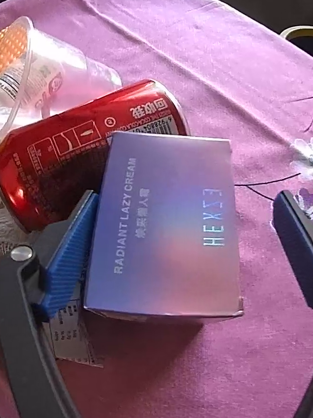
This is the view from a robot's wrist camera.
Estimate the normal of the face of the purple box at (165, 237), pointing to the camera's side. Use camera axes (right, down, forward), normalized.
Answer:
(-0.03, -0.43, -0.90)
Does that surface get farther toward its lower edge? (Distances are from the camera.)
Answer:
No.
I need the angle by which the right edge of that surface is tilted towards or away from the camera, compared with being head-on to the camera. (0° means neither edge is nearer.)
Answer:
0 degrees.
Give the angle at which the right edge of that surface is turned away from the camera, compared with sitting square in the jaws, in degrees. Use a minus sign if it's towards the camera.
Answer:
3
